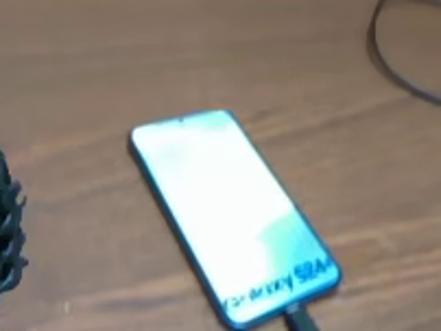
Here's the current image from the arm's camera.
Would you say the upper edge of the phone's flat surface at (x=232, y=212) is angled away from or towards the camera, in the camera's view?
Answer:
away
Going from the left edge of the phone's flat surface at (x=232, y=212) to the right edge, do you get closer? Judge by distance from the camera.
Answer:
no
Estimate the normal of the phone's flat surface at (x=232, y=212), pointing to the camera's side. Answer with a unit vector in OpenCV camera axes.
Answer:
[0.16, -0.71, -0.69]
